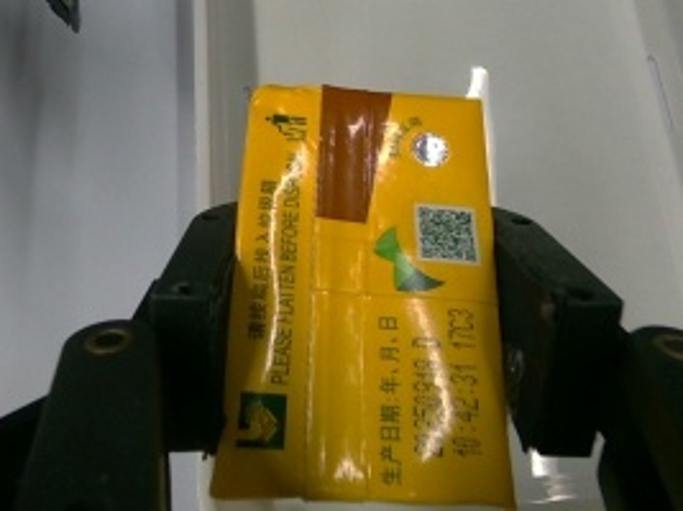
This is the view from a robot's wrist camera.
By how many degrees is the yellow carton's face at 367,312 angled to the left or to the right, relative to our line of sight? To the right by 7°
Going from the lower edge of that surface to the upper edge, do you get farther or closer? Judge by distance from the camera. Farther
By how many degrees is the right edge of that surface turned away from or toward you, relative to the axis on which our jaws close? Away from me by 1°
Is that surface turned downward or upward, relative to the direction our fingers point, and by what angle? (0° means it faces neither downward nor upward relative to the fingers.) Upward by 39°
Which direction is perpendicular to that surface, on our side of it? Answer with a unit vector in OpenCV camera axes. x=0.08, y=-0.28, z=-0.96
